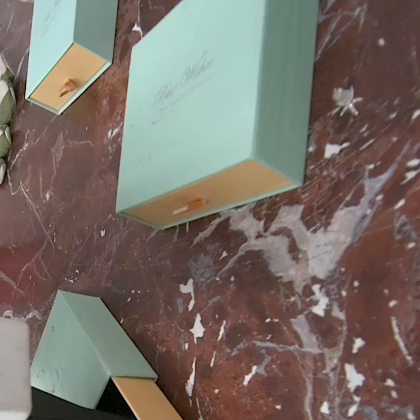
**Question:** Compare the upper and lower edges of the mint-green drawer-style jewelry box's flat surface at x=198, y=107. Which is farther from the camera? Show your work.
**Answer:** Normal (right, down, forward): x=-0.67, y=-0.29, z=-0.68
Result: Upper

